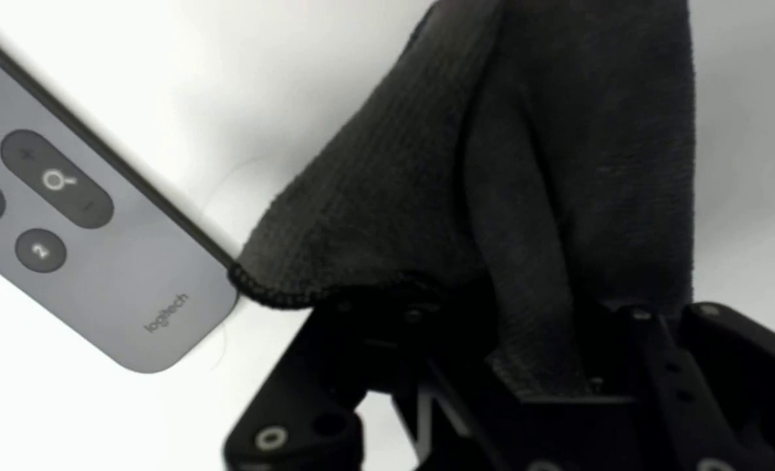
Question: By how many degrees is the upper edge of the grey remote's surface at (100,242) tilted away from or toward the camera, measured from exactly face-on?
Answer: Toward by 17 degrees

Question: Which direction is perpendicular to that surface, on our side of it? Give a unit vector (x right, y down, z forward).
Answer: (0.05, 0.26, -0.97)

